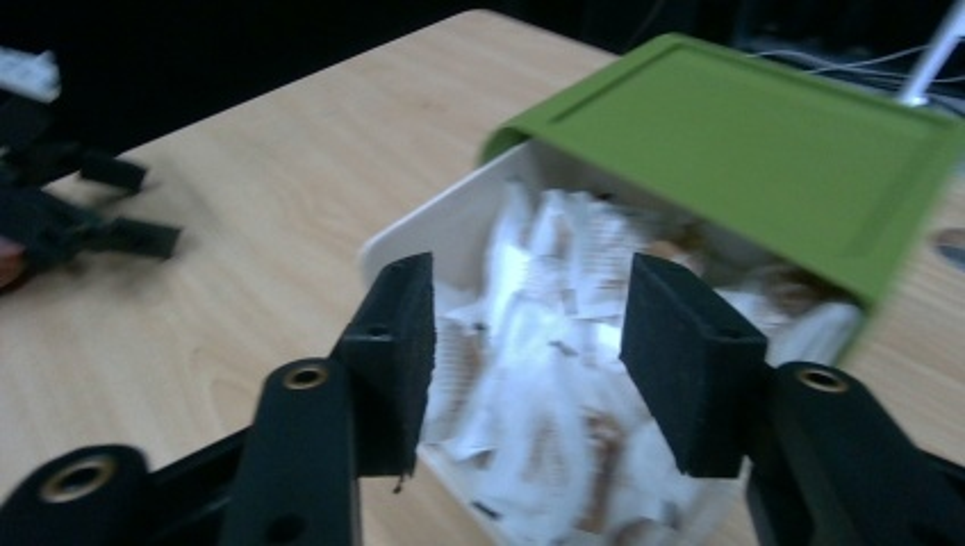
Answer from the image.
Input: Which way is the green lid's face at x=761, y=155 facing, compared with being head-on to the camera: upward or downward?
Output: up
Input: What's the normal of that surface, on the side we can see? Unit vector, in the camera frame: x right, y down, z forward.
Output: x=0.00, y=-0.68, z=-0.73
